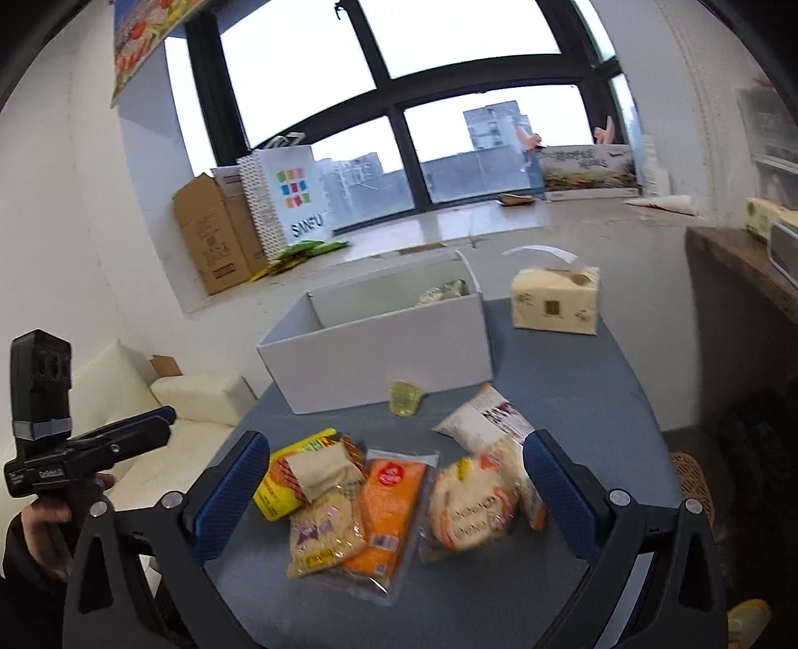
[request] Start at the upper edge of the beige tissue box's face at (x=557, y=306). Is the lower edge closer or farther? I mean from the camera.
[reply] Farther
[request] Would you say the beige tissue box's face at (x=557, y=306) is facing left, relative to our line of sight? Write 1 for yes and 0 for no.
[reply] 1
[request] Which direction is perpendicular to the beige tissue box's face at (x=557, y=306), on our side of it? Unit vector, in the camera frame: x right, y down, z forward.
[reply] x=-0.58, y=0.49, z=-0.66
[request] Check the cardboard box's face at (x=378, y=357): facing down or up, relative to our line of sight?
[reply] Down
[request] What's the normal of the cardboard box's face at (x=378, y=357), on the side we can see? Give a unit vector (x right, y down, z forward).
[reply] x=-0.06, y=0.45, z=-0.89
